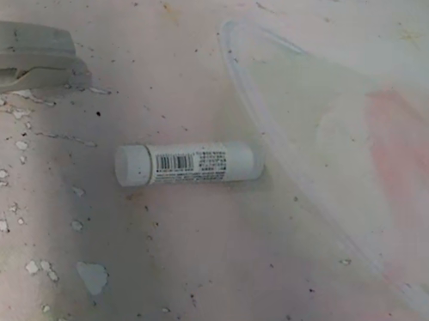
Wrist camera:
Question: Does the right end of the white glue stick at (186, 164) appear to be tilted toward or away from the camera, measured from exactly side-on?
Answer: Away

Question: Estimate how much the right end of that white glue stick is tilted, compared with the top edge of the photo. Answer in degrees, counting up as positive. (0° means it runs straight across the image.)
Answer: 2

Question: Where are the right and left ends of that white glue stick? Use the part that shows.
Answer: (263, 161) and (114, 167)

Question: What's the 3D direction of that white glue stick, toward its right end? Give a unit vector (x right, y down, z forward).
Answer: x=0.87, y=-0.04, z=0.50

